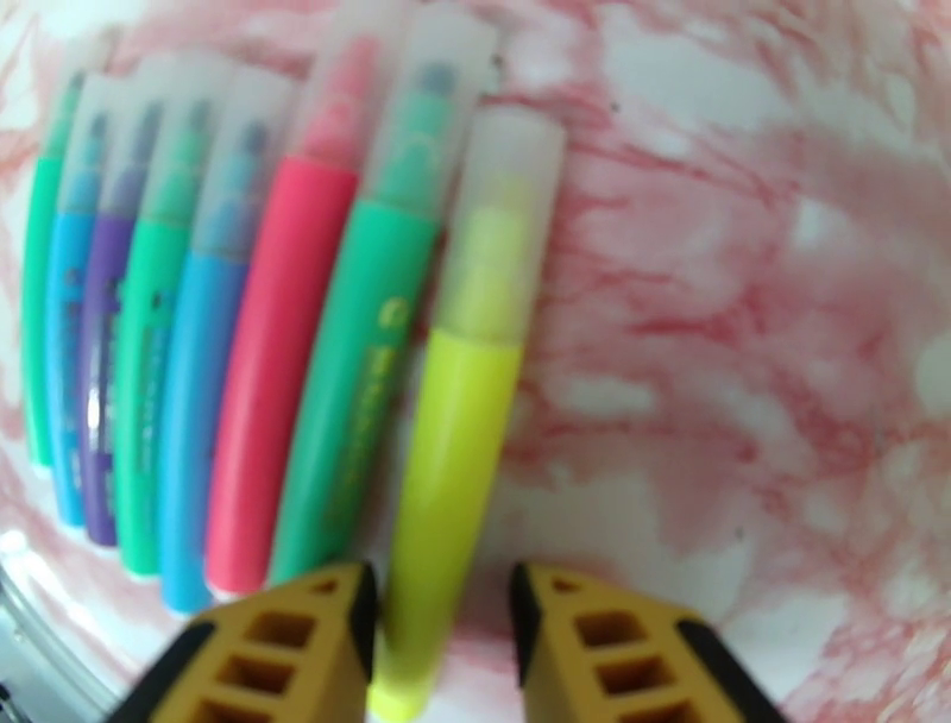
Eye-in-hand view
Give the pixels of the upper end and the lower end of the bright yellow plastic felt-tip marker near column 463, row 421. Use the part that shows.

column 523, row 108 and column 393, row 722

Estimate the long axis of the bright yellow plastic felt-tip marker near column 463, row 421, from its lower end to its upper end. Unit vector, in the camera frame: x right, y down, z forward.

x=0.20, y=-0.97, z=-0.14

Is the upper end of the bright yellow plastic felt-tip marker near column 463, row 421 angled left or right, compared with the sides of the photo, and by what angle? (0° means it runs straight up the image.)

Right by 12°

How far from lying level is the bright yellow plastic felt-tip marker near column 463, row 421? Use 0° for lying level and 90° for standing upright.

4°

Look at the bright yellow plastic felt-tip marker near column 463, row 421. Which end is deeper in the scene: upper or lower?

Lower

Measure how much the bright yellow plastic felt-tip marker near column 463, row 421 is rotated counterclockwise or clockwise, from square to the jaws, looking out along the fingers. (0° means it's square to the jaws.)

Clockwise by 12°

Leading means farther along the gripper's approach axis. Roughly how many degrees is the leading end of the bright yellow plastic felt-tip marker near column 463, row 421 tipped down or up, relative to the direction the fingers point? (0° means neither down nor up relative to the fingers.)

Up by 69°

